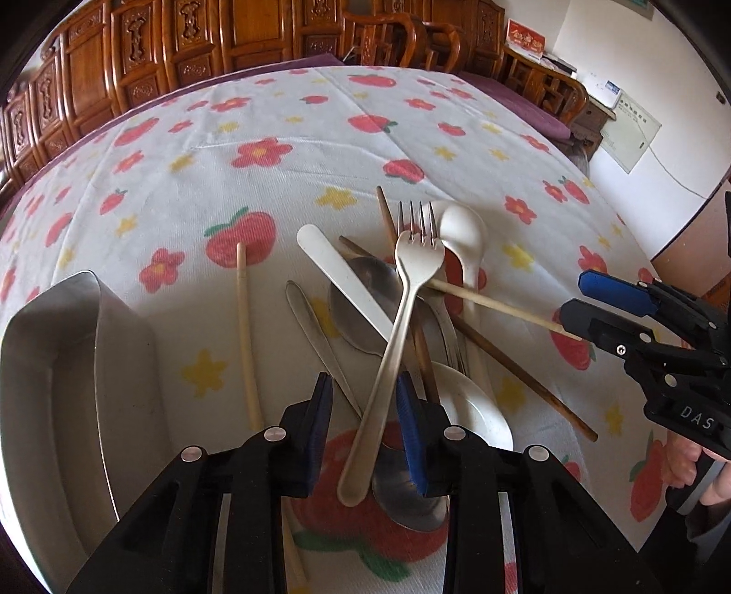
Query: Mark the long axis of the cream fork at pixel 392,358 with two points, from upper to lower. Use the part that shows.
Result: 429,206 and 347,506
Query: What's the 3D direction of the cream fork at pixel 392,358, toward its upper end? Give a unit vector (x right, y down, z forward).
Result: (0.27, -0.92, 0.27)
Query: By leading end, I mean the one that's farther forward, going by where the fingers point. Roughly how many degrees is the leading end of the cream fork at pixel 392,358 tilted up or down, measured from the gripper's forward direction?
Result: up by 61°
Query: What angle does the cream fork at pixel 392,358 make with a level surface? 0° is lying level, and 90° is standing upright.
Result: 14°
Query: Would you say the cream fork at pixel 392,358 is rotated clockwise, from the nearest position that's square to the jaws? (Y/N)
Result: Y
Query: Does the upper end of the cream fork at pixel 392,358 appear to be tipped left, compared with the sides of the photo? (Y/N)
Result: N
